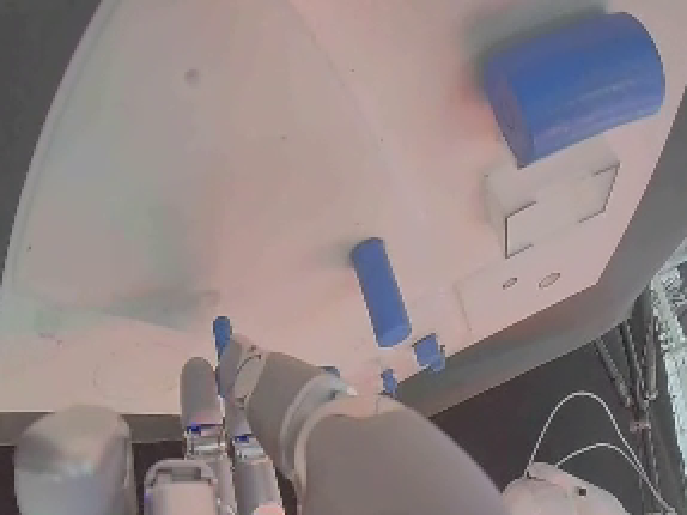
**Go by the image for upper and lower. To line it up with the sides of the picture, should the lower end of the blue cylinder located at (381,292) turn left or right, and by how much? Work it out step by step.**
Ends: lower (398,343); upper (363,241)
Result: turn it left by 19 degrees

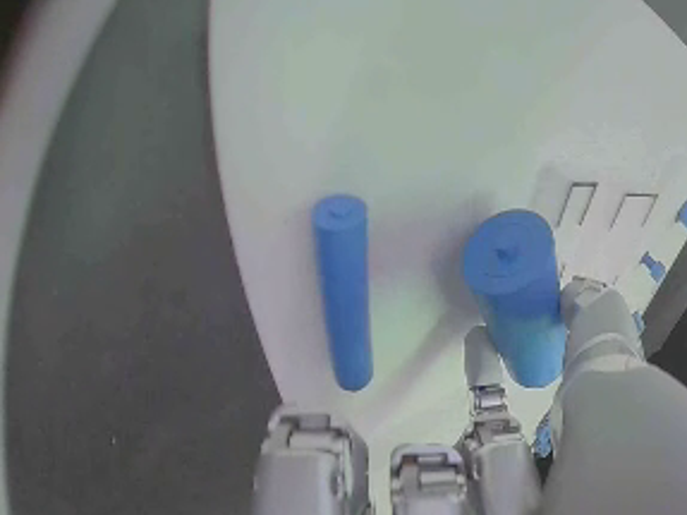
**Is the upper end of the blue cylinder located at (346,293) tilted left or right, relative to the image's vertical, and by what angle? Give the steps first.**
Ends: upper (339,195); lower (359,389)
Result: left by 6 degrees

